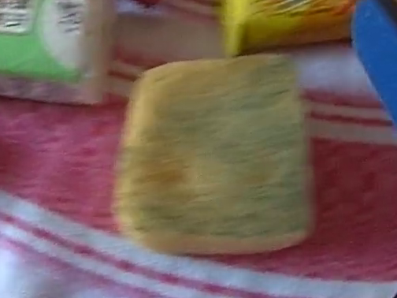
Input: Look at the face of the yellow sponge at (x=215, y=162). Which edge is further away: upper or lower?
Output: Upper.
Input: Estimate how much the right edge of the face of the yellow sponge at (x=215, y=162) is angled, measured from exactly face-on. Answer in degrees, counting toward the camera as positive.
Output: -2
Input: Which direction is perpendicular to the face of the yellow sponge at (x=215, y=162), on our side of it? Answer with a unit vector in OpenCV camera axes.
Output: x=0.00, y=-0.40, z=-0.92
